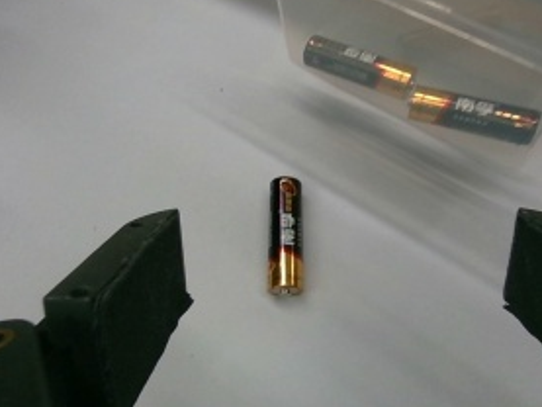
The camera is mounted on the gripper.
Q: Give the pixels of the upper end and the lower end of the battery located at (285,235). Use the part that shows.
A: (285,177) and (285,294)
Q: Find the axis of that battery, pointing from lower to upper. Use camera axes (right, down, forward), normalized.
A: x=0.01, y=-0.91, z=0.42
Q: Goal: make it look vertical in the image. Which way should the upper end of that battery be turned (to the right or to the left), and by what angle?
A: 0°.
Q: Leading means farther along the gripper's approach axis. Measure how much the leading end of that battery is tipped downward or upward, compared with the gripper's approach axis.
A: Up by 47°.
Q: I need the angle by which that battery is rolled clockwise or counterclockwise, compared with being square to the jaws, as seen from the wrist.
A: CCW by 2°.
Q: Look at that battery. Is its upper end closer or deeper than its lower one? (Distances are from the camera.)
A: Deeper.
